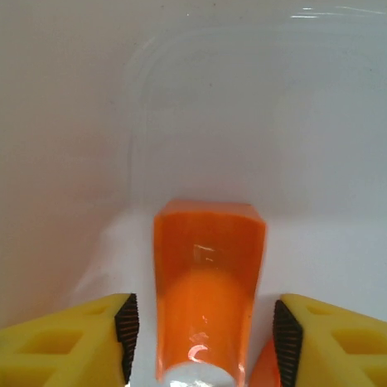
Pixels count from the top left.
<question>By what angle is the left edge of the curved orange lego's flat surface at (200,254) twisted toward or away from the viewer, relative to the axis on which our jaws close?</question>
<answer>2 degrees toward the viewer.</answer>
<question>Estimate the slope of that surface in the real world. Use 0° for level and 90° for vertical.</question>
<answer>10 degrees.</answer>
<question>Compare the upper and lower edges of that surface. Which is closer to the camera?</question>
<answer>The upper edge.</answer>
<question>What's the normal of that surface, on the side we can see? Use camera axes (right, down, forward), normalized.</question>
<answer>[-0.01, 0.28, -0.96]</answer>
